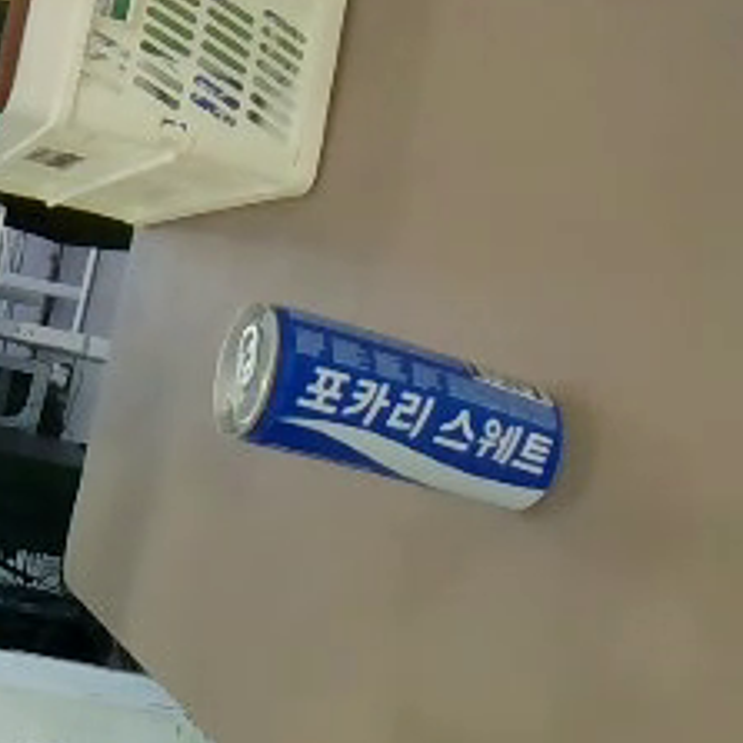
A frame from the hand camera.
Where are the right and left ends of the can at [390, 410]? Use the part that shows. [559, 465] and [219, 362]
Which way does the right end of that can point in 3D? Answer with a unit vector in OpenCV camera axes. (0.87, 0.25, 0.42)
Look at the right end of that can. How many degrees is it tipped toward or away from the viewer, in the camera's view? away by 27°
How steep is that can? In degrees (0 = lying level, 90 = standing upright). 87°
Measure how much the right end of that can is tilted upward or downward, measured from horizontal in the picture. down by 17°
